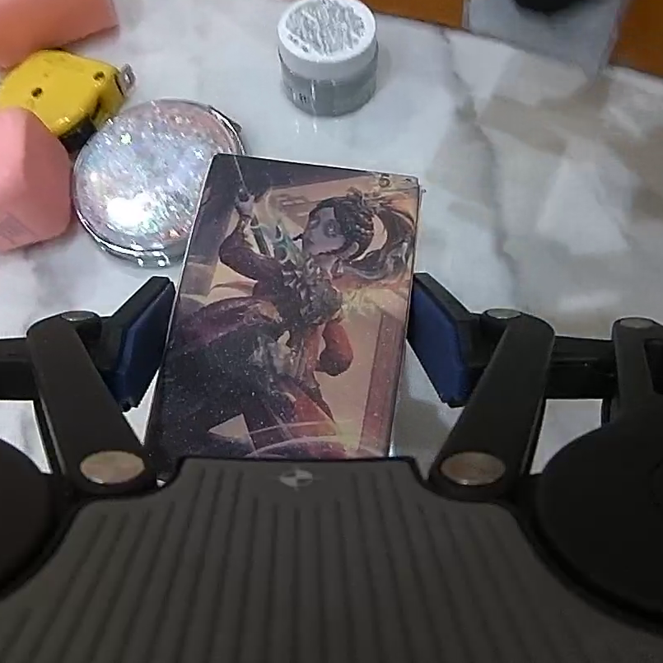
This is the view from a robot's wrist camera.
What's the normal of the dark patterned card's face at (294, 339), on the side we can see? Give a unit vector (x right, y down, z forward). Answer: (-0.02, -0.18, -0.98)
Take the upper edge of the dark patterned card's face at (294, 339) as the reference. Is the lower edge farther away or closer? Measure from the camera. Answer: Closer
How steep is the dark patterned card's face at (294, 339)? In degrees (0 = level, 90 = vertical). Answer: 8 deg
